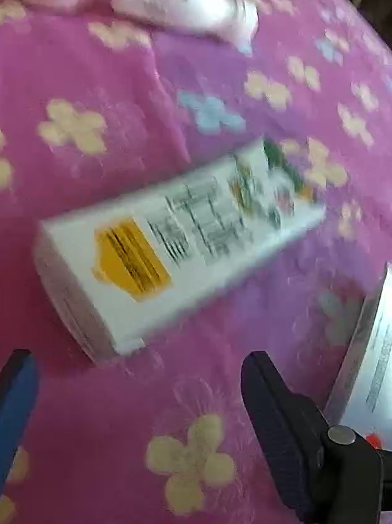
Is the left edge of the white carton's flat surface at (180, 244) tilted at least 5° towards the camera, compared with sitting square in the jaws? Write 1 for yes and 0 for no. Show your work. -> Normal (right, down, forward): (0.40, -0.36, -0.84)
Line between the fingertips: (0.99, 0.01, 0.16)
Result: 1
